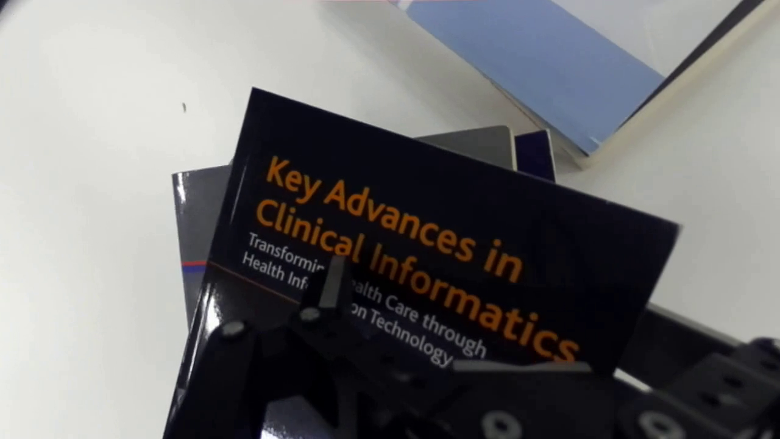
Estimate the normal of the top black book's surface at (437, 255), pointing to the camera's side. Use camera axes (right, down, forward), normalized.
(-0.32, 0.04, -0.94)

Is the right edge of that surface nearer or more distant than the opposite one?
nearer

